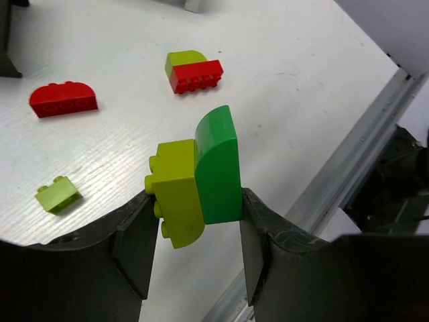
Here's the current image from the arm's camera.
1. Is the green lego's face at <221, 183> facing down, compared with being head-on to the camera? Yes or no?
Yes
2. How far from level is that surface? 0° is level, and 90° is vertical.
53 deg
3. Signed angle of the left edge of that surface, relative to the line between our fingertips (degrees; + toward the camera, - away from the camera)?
3
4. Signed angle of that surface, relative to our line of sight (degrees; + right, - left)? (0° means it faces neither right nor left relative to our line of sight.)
6
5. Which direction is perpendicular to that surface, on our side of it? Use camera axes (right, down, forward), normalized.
[0.07, 0.57, -0.82]
